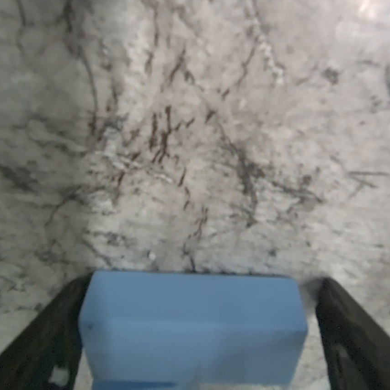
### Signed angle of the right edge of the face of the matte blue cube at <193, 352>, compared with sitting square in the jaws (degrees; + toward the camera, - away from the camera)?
1

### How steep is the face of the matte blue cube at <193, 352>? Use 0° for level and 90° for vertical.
3°.

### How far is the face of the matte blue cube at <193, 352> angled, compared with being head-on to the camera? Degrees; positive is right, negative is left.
-2

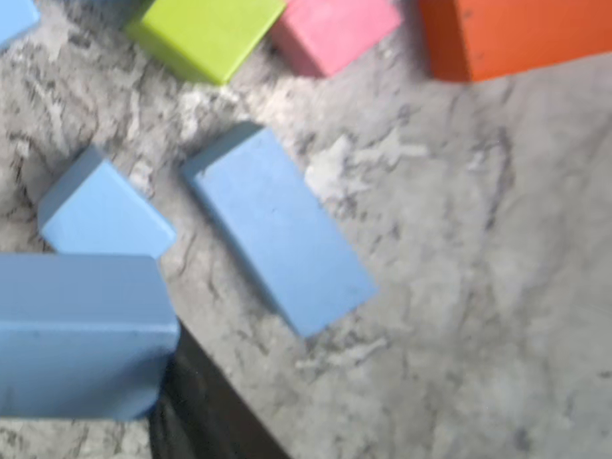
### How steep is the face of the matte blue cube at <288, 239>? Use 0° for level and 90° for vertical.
0°.

